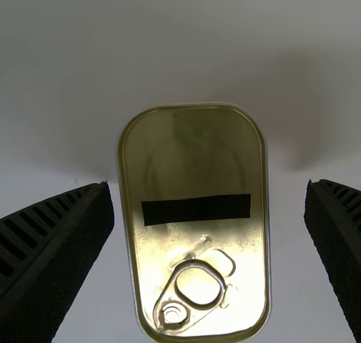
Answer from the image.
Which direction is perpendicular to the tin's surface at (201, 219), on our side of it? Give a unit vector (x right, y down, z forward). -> [-0.12, 0.16, -0.98]
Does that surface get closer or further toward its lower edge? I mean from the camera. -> further
